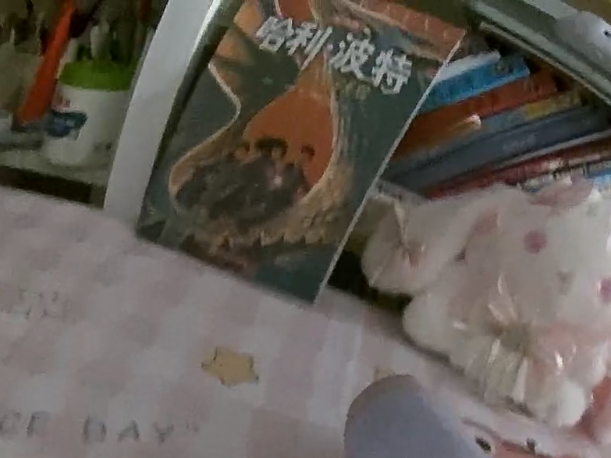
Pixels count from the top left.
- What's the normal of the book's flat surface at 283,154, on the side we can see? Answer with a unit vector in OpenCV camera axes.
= (-0.28, 0.02, -0.96)
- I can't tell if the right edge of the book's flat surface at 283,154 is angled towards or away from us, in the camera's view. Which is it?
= Towards
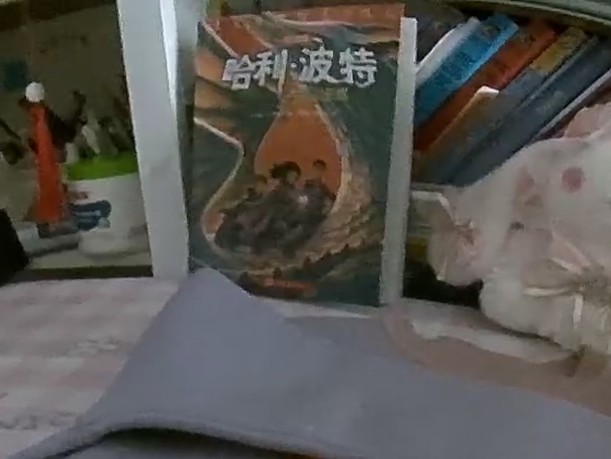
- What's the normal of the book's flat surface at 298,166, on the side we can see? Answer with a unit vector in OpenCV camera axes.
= (-0.50, -0.02, -0.87)
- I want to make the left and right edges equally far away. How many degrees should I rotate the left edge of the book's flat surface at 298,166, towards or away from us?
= Turn it towards us by 31°
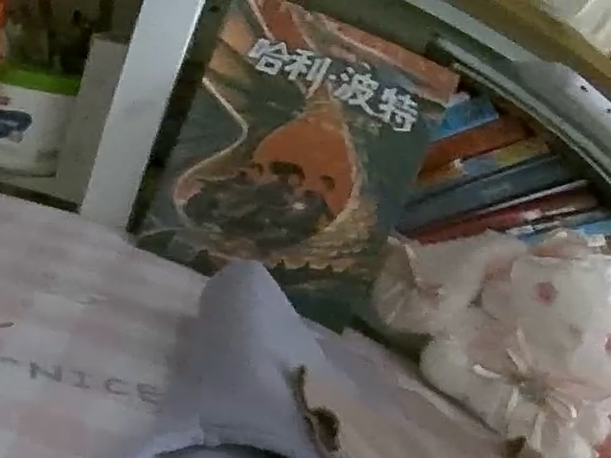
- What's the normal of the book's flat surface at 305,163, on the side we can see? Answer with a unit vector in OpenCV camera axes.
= (-0.04, -0.06, -1.00)
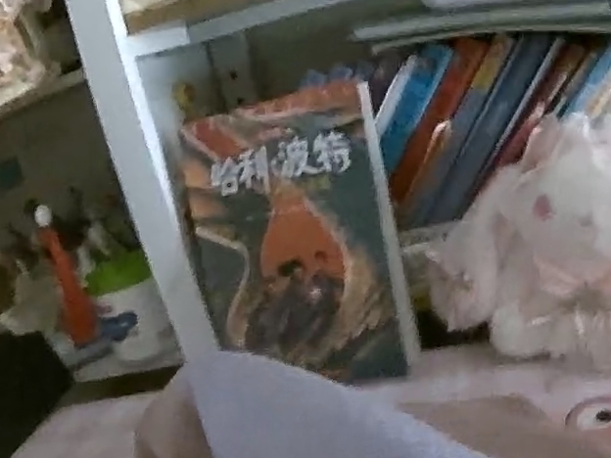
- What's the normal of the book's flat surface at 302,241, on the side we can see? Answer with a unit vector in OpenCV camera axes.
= (-0.45, 0.12, -0.88)
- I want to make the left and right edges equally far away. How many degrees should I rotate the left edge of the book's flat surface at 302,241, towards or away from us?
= Turn it towards us by 27°
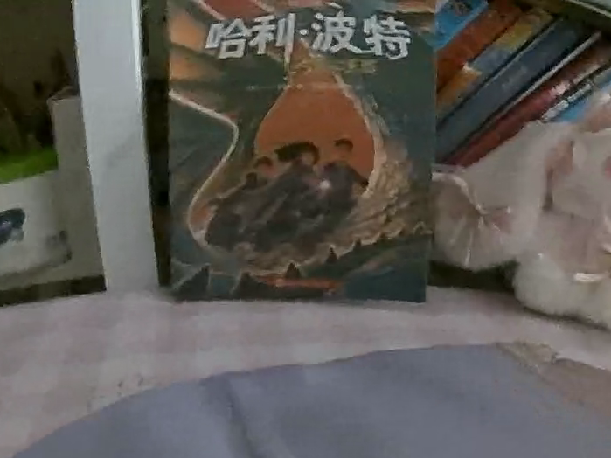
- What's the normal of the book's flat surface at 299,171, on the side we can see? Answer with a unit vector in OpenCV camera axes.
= (-0.11, 0.03, -0.99)
